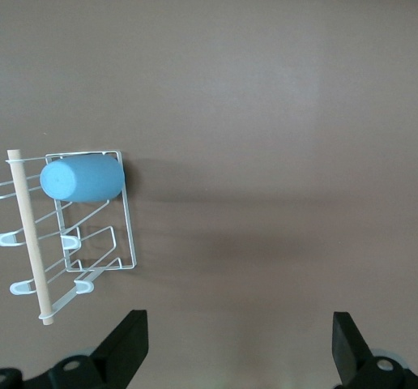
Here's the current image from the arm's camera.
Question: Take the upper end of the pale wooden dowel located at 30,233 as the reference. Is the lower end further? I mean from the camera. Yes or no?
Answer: Yes

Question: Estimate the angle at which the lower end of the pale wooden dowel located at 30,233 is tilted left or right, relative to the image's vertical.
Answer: 12 degrees right

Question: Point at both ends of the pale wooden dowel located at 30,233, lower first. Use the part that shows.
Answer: 48,315 and 13,150

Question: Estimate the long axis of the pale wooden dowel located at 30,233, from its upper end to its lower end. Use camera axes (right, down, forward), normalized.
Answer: x=0.05, y=0.97, z=0.24

